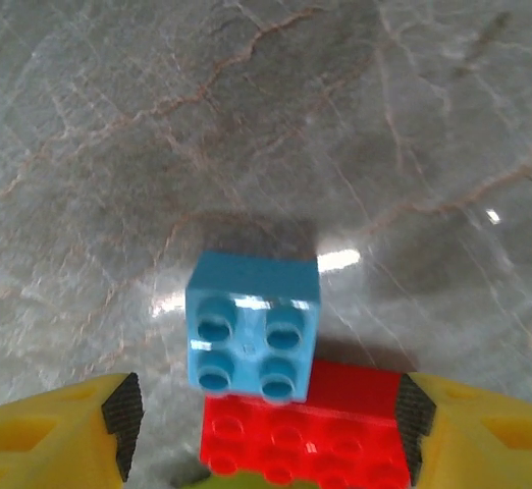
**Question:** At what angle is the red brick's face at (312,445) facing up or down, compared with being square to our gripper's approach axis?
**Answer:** 1° up

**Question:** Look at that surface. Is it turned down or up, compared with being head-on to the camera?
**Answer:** down

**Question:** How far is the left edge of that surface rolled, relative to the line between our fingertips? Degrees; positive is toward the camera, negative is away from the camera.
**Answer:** -5

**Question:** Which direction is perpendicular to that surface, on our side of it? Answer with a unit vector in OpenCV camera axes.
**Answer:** x=-0.08, y=0.43, z=-0.90

